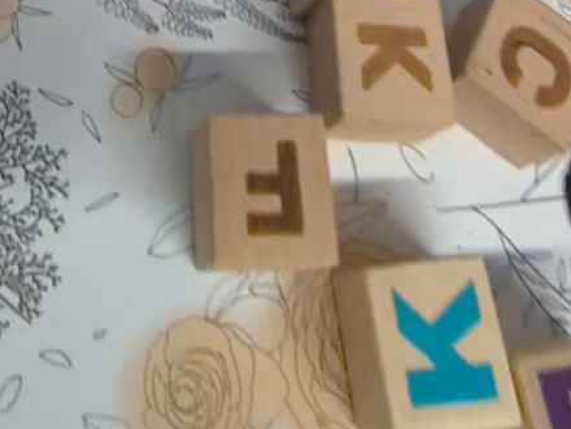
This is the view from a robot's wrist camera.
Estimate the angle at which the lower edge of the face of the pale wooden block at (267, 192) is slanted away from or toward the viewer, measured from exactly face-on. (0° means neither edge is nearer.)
Toward the viewer by 6 degrees.

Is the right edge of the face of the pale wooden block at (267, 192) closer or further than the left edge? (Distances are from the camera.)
Further.

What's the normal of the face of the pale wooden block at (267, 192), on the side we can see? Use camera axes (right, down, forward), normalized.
(0.22, -0.09, -0.97)

